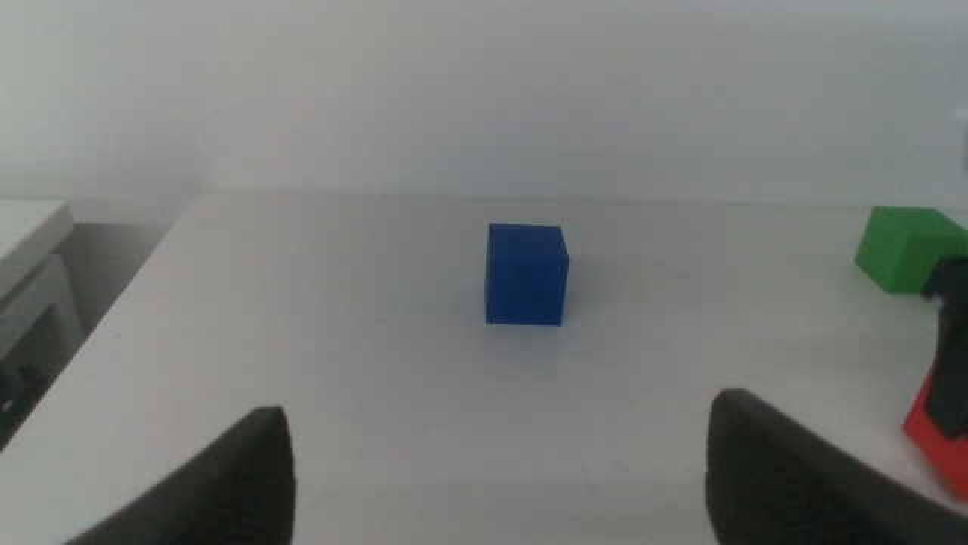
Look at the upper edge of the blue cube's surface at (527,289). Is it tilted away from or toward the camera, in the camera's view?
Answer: Toward.
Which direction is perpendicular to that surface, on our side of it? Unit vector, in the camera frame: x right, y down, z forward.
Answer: [0.00, 0.55, -0.84]
